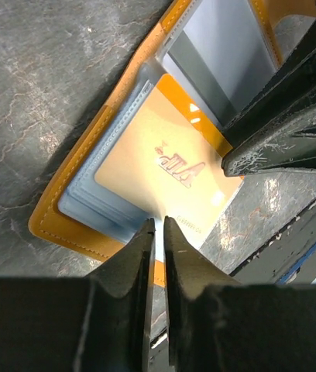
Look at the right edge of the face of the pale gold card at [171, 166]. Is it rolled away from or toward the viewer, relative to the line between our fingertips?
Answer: away
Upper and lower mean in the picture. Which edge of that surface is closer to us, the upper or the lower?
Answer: upper
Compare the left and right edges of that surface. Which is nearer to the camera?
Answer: left
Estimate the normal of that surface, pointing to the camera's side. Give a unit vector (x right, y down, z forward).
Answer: (0.56, 0.37, -0.74)
